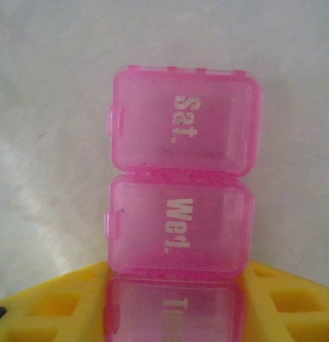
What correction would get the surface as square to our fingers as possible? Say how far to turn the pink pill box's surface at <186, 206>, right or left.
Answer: turn it right by 1 deg
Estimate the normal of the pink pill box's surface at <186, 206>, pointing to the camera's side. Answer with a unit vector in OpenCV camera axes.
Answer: (-0.03, 0.00, -1.00)
